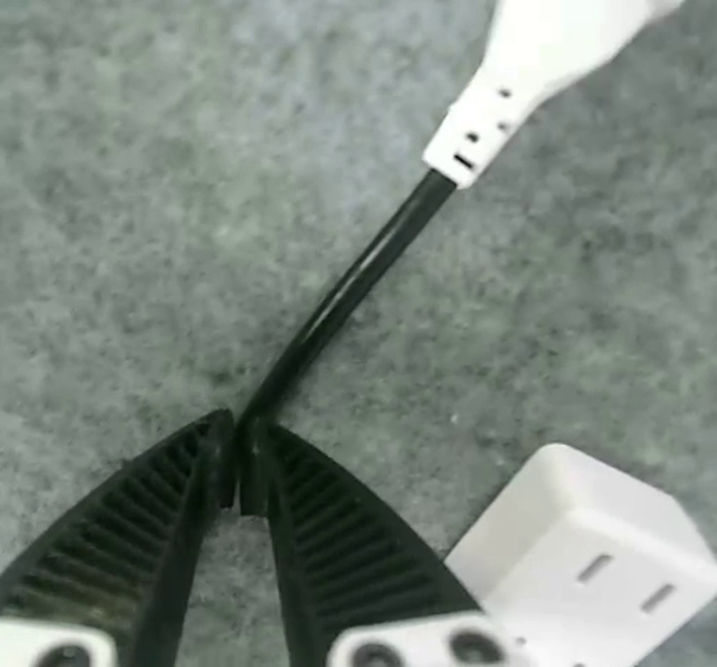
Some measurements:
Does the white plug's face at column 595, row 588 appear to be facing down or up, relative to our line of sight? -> Down.
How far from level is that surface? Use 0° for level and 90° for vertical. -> 3 degrees.
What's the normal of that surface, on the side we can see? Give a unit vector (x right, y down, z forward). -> (0.01, 0.33, -0.95)
